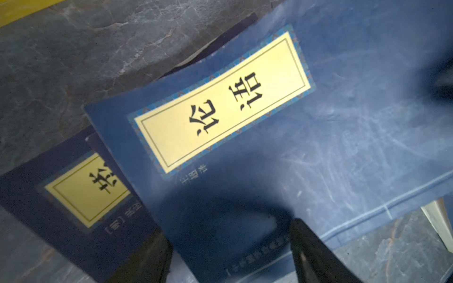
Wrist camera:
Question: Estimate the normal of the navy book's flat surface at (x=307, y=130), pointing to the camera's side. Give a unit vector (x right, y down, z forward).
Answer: [0.00, 0.10, -0.99]

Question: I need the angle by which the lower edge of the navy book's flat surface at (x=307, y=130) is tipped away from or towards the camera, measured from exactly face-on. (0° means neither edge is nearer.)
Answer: 3° away

